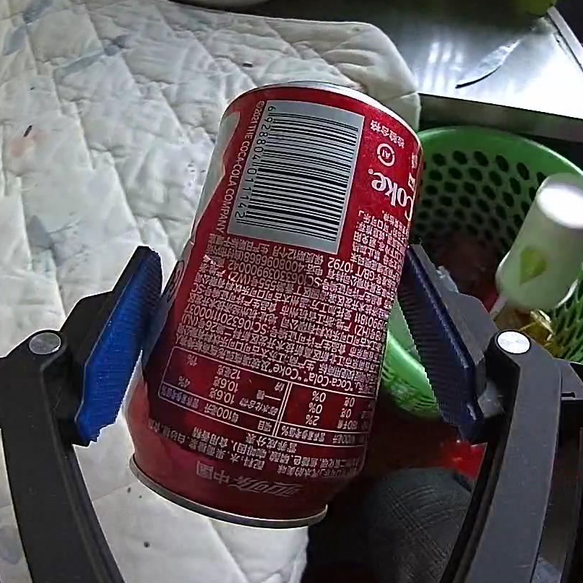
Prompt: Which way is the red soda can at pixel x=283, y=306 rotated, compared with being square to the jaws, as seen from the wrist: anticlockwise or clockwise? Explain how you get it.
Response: Ends: upper x=334, y=85; lower x=225, y=520
Axis, lower to upper (right, down, forward): [0.23, -0.96, 0.16]
Fingers: [-0.03, -0.57, 0.82]
Result: clockwise

